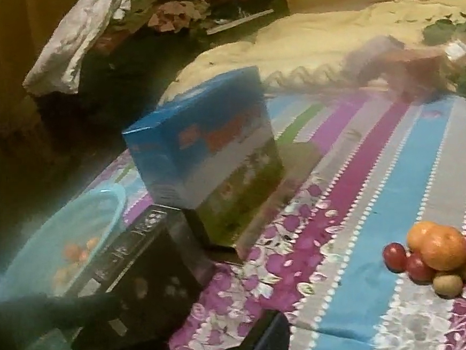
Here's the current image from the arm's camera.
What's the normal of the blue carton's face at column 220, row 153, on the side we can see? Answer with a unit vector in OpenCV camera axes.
(0.73, 0.03, -0.69)
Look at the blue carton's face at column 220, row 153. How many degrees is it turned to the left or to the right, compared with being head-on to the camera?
44 deg right
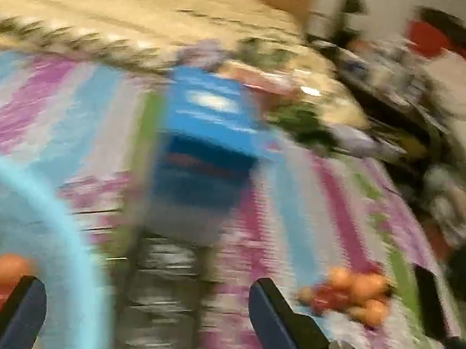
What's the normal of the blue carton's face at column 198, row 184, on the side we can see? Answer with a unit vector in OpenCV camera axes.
(0.14, 0.55, -0.83)
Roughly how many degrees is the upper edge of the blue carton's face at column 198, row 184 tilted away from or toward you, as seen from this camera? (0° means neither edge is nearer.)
35 deg toward
